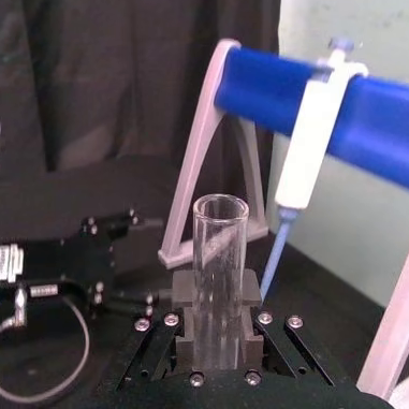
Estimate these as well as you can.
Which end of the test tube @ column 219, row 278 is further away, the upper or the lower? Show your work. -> Ends: upper column 223, row 194; lower column 215, row 372
Axis, lower to upper (right, down, forward): (0.03, -0.95, -0.32)
Result: Lower
